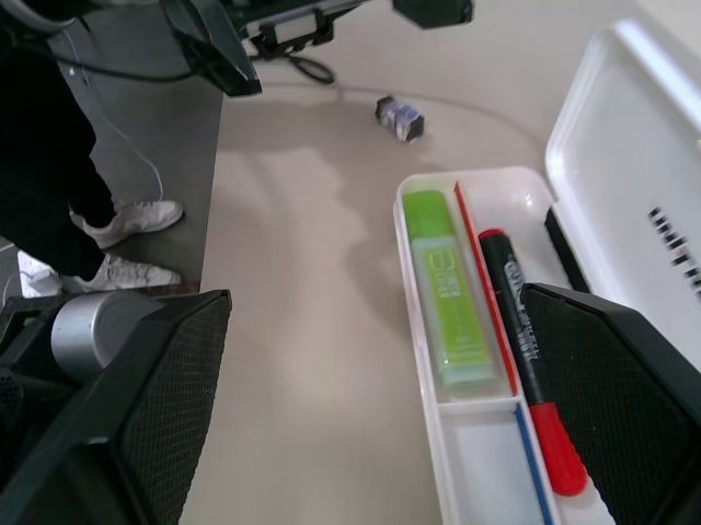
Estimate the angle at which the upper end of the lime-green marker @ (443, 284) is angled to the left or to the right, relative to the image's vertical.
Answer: 14° left
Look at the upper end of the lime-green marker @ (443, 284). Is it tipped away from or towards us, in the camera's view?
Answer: away
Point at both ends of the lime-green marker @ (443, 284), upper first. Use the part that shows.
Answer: (419, 190) and (467, 383)
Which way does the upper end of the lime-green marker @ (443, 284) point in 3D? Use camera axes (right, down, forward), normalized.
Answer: [-0.10, -0.84, 0.54]
